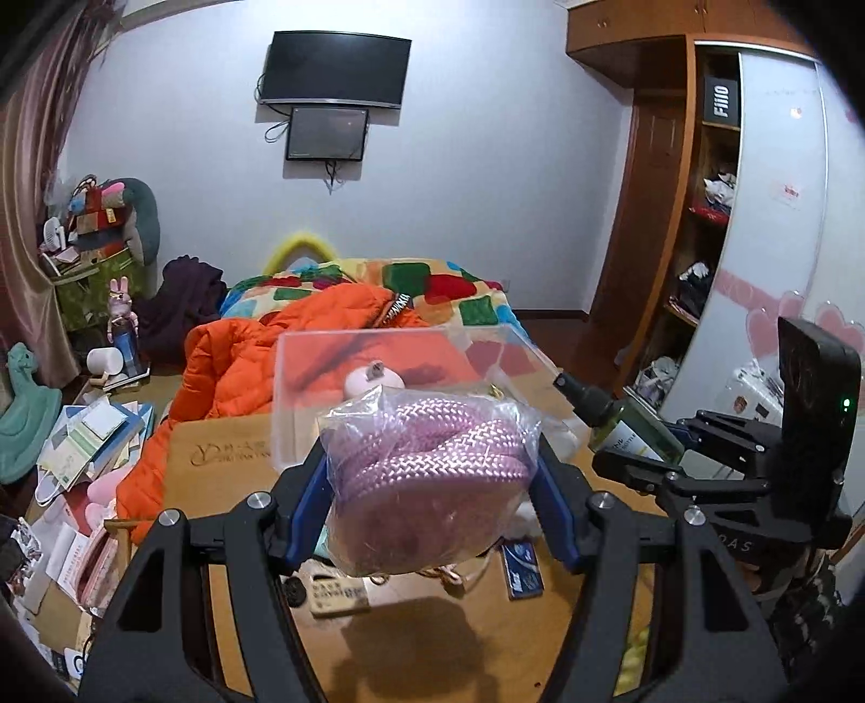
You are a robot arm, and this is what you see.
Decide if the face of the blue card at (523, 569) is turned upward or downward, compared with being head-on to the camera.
Upward.

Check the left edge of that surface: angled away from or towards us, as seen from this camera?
Towards us.

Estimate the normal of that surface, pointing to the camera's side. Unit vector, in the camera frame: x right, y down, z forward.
[0.18, -0.83, -0.53]

